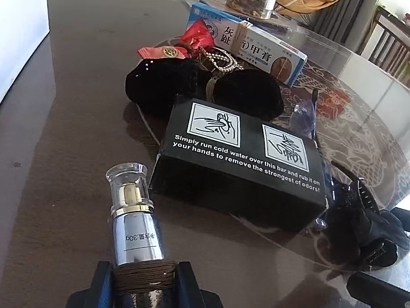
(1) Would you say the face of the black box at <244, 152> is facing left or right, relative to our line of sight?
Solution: Right
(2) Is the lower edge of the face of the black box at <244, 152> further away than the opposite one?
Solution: No
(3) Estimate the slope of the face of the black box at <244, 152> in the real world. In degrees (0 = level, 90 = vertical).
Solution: 1°
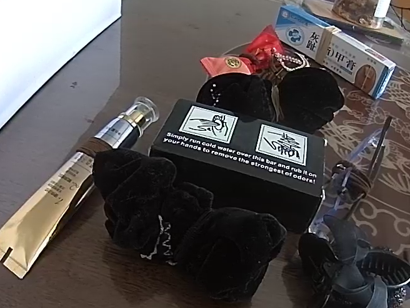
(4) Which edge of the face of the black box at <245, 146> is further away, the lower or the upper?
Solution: Upper
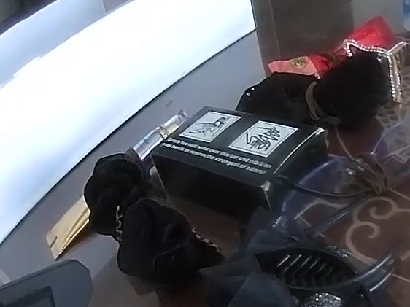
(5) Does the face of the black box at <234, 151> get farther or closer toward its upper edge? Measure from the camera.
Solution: Farther
